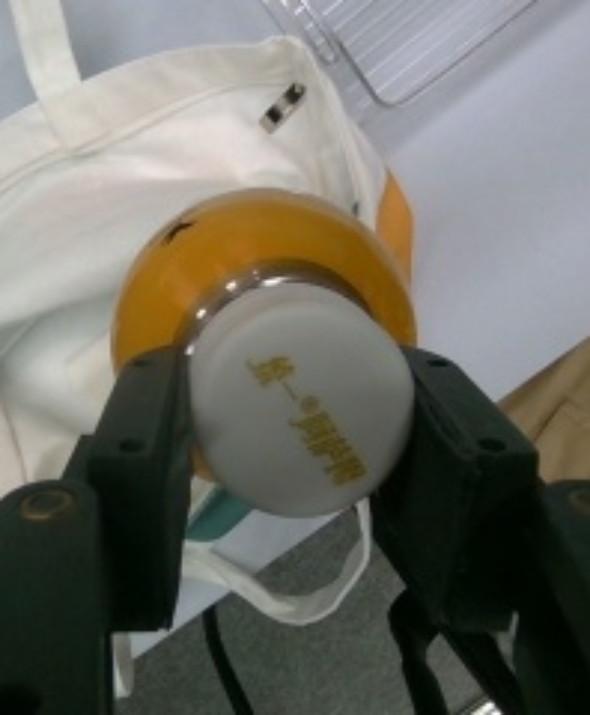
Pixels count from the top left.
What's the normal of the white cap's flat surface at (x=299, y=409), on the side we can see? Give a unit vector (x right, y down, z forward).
(0.08, 0.21, -0.97)
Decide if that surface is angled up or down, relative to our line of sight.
down
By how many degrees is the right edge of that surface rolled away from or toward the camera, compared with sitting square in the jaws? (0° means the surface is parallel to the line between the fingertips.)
1 degree toward
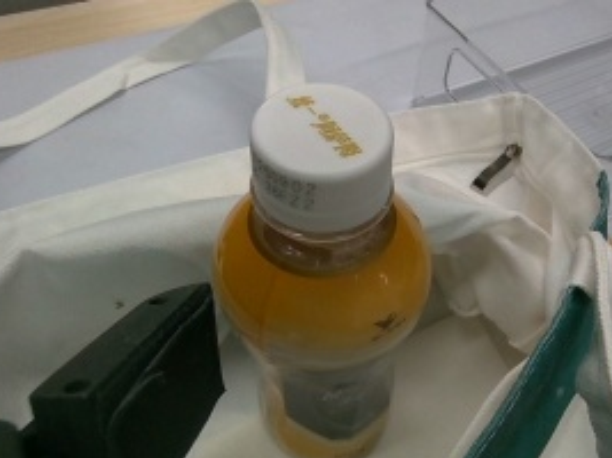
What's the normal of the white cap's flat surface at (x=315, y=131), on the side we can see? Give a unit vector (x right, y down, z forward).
(-0.05, -0.61, -0.79)
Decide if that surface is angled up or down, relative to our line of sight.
up
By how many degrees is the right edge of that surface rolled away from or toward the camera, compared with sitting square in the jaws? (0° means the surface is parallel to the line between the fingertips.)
4 degrees away
